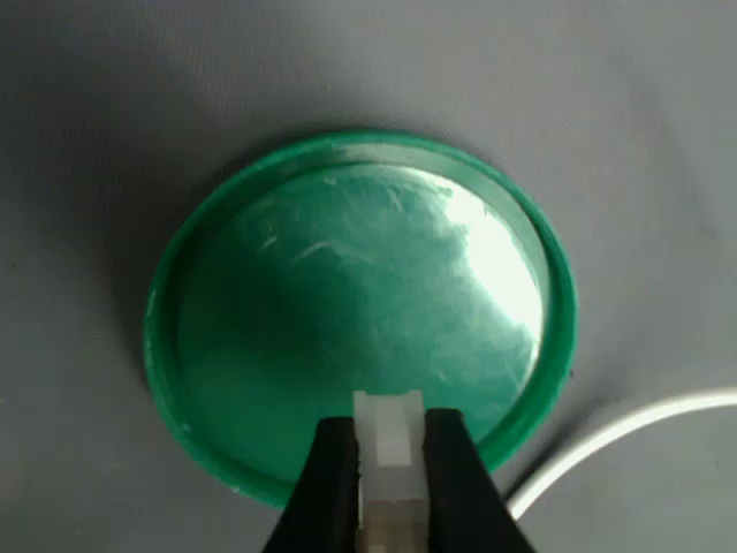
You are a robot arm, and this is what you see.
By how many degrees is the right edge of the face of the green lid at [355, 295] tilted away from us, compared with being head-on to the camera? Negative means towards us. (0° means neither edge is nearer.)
1
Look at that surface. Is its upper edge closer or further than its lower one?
Closer
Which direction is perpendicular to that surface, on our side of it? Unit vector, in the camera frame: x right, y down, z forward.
(0.03, 0.40, -0.92)
